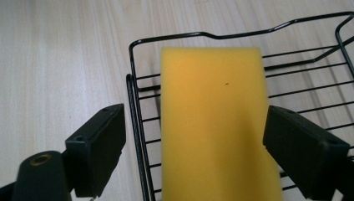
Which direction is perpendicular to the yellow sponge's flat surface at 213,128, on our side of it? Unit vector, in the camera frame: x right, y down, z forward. x=0.05, y=-0.25, z=-0.97
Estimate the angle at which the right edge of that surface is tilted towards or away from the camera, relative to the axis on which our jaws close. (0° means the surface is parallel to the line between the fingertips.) 2° away
